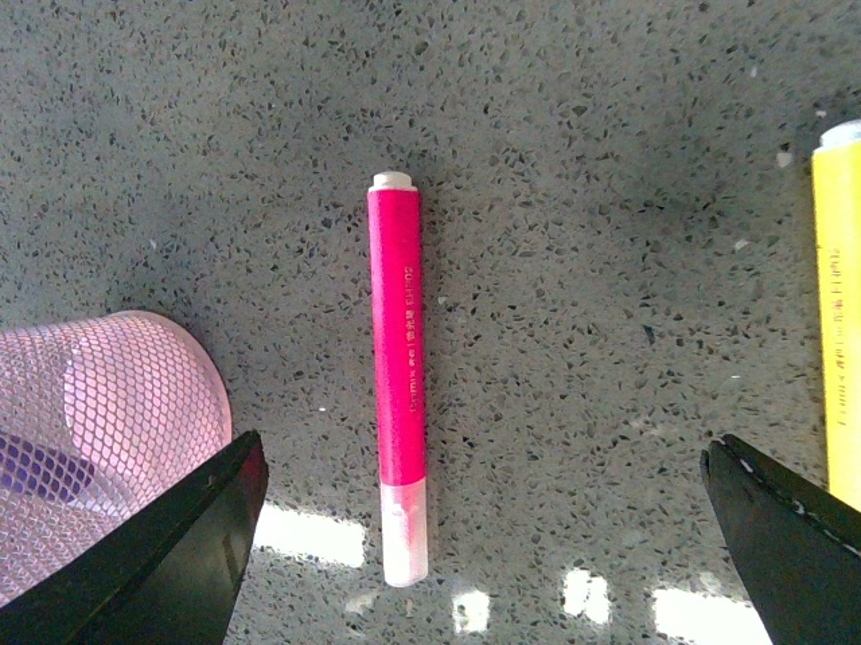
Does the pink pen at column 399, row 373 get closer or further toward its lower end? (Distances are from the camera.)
further
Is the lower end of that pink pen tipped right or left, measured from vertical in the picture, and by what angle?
right by 2°
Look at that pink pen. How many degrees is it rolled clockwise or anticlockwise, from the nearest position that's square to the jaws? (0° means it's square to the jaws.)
anticlockwise by 3°
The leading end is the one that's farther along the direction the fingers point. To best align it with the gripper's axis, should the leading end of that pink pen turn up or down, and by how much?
turn it down by 68°
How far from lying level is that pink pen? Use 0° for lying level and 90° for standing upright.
1°
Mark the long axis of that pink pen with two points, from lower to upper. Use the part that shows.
column 406, row 586 and column 392, row 172
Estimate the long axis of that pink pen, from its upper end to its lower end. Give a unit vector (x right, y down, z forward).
[0.03, 0.99, 0.12]
